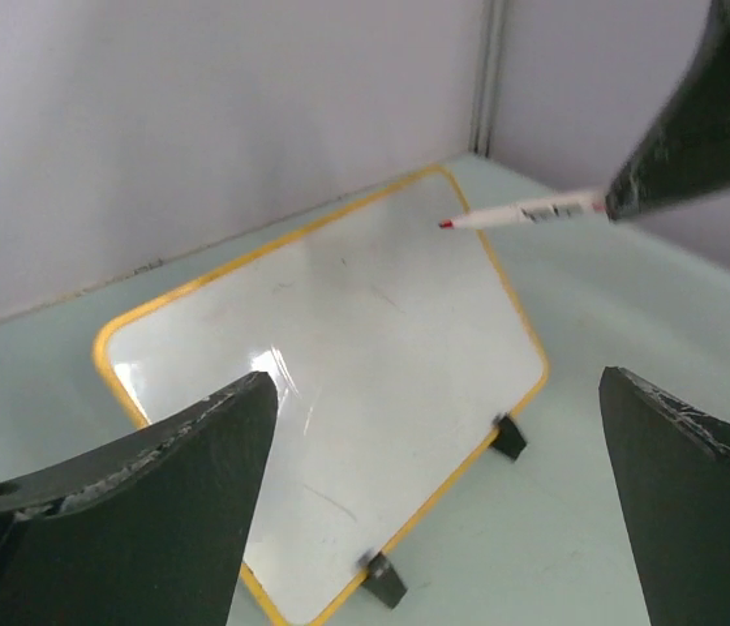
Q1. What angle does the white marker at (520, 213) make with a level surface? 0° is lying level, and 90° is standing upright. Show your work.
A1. Ends: right (604, 199); left (439, 226)
Axis, left to right (right, down, forward): x=0.92, y=-0.12, z=-0.37
Up: x=-0.02, y=-0.78, z=-0.63
Result: 18°

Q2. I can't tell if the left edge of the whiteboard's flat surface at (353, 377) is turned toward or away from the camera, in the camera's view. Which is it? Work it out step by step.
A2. Normal (right, down, forward): x=0.52, y=-0.19, z=-0.84
Result: toward

